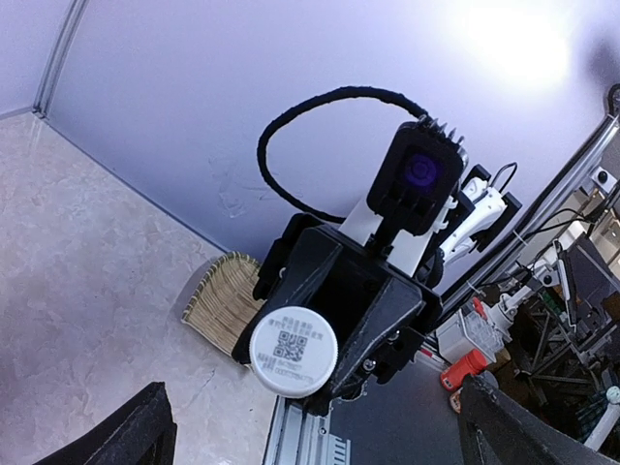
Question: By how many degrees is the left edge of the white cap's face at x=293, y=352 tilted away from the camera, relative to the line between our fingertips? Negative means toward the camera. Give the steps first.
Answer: Normal (right, down, forward): x=0.00, y=-0.44, z=-0.90
Line between the fingertips: x=1.00, y=-0.02, z=-0.01
Result: -1

